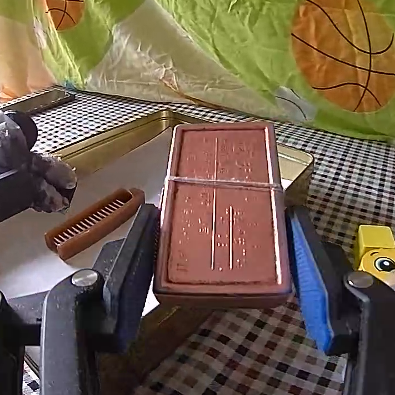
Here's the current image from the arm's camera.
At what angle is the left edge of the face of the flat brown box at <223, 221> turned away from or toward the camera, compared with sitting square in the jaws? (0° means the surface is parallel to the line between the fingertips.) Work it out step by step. Normal (right, down, forward): [-0.11, -0.56, -0.82]
Line between the fingertips: [1.00, 0.01, -0.06]
Result: 4 deg away
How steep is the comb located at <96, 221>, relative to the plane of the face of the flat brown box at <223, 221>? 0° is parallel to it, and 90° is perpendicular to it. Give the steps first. Ends: left <50, 251>; right <142, 190>
Axis, right to left (right, down, forward): [-0.55, 0.47, -0.69]
Other normal: [-0.11, -0.56, -0.82]
Result: 22 deg
